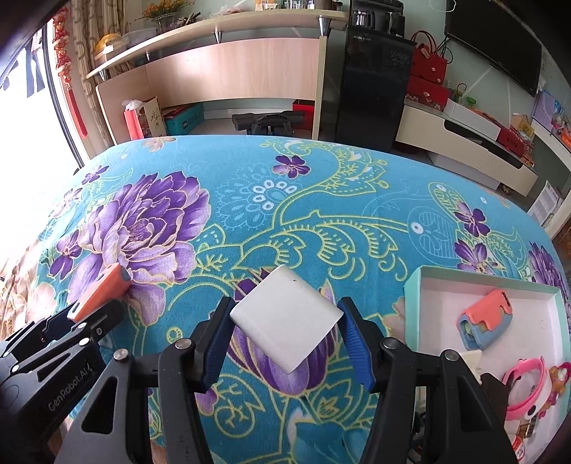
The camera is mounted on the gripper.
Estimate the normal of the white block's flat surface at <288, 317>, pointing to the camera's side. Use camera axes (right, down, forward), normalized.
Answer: x=0.01, y=-0.58, z=-0.82
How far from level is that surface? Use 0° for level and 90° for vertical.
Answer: 3 degrees
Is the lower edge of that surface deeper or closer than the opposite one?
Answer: closer
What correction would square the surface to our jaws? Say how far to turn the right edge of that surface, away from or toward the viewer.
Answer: 0 degrees
